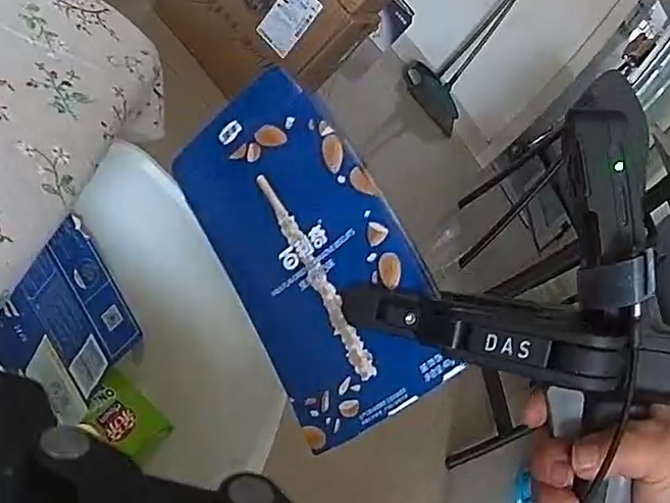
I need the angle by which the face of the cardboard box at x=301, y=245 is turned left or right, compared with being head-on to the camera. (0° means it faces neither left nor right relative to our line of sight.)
left by 18°
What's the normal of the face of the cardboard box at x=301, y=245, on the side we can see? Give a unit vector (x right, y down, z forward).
x=-0.25, y=-0.06, z=-0.97
